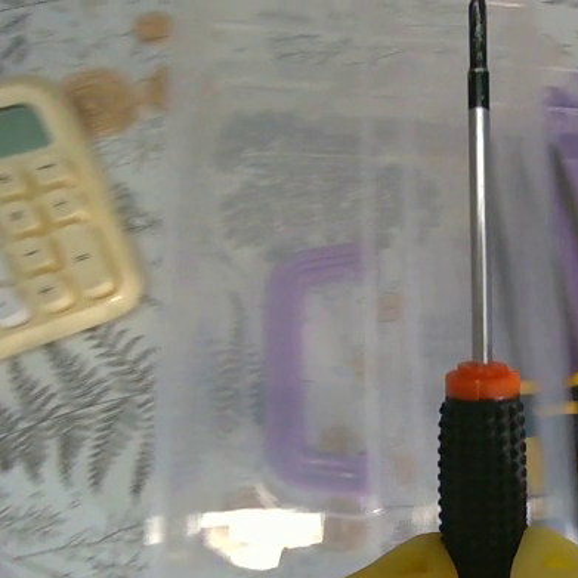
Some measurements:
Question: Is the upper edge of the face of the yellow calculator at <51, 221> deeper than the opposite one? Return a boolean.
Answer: true

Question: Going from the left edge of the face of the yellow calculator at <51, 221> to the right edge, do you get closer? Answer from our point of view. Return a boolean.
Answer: true

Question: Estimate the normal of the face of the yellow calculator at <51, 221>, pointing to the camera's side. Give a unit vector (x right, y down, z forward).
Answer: (-0.09, -0.29, -0.95)

